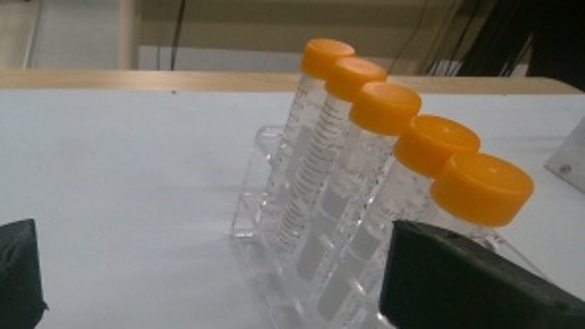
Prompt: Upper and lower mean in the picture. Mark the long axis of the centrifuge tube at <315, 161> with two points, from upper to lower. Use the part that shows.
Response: <355, 57> and <280, 254>

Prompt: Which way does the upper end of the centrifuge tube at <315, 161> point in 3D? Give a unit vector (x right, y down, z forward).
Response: [0.27, -0.84, -0.47]

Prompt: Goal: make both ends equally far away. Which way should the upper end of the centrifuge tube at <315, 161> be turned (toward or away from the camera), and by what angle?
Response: turn it away from the camera by 28 degrees

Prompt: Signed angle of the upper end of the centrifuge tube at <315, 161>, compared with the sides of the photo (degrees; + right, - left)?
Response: 21

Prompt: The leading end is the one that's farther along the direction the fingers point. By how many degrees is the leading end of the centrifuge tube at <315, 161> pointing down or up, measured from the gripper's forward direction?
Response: down by 67 degrees

